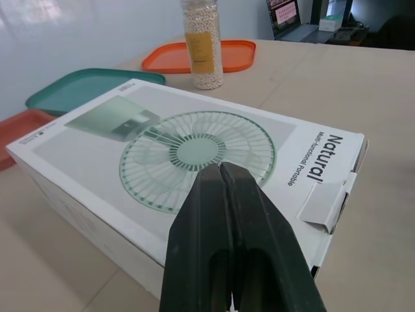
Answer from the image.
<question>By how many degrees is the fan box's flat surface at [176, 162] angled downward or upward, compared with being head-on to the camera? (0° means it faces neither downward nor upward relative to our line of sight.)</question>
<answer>49 deg upward.</answer>
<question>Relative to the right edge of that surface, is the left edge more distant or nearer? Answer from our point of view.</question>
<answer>More distant.</answer>
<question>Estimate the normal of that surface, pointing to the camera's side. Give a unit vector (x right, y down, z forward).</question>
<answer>x=-0.07, y=-0.76, z=-0.64</answer>
